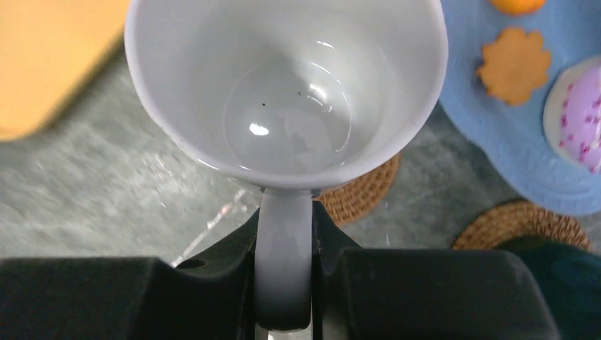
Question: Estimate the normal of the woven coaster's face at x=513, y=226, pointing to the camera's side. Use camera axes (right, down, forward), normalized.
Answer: [0.03, 0.11, -0.99]

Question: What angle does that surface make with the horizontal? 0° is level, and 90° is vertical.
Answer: 4°.

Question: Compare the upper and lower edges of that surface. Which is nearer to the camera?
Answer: The upper edge.

